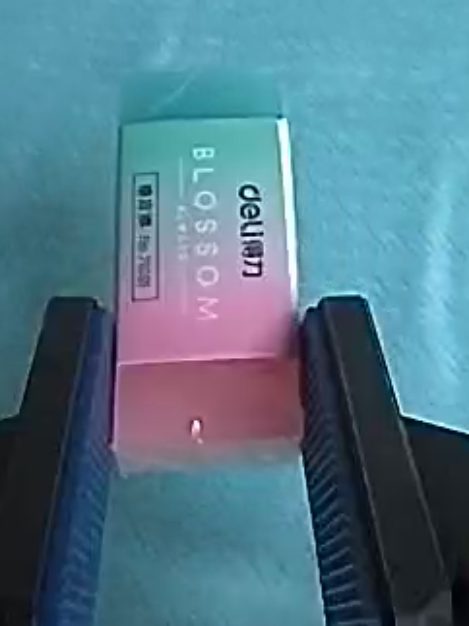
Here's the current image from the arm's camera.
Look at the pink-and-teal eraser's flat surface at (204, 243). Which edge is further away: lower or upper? The upper edge
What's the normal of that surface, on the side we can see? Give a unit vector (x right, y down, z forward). (0.01, -0.45, -0.89)
